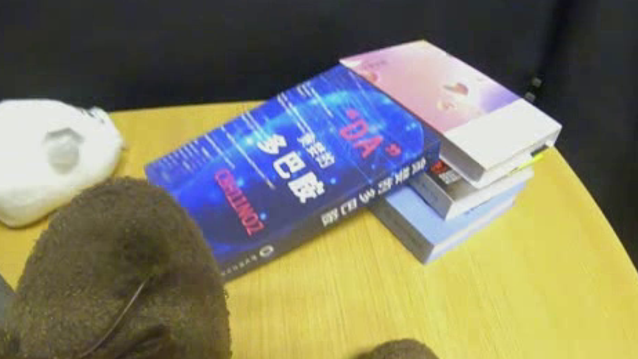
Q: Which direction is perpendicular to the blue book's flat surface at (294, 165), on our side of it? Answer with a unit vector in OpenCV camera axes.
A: x=-0.15, y=-0.60, z=-0.79
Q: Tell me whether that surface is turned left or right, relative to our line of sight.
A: left
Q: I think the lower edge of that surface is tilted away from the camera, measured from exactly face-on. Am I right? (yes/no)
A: no
